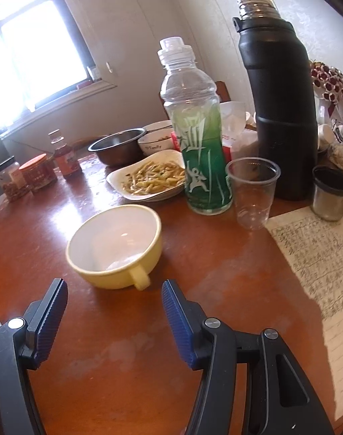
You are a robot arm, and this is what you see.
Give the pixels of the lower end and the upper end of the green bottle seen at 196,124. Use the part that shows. 208,215 and 170,37
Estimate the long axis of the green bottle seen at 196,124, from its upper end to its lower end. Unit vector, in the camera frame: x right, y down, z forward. [0.15, 0.84, 0.53]
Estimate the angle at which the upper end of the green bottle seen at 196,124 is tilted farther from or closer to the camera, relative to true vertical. 5° farther
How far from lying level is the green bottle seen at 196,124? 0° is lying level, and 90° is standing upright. 85°
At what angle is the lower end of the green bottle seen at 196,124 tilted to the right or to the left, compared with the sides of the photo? 12° right
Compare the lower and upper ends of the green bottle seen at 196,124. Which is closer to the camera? Upper
